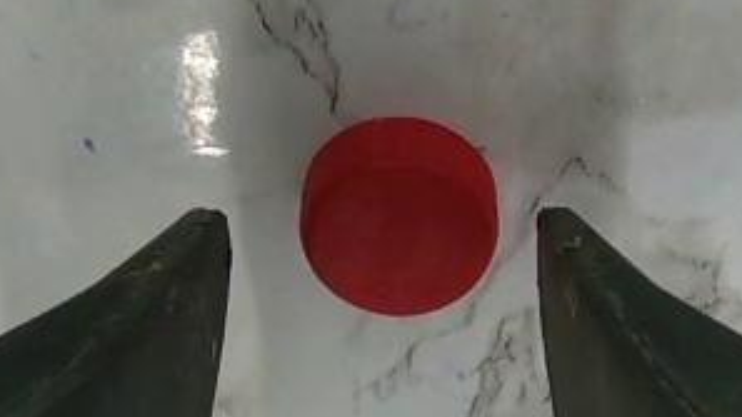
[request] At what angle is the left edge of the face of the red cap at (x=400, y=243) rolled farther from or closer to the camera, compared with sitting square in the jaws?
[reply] 2 degrees closer
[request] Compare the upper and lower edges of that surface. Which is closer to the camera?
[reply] upper
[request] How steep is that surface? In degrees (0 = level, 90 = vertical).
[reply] 3 degrees
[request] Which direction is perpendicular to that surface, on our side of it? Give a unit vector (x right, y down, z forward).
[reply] (-0.01, 0.52, -0.85)
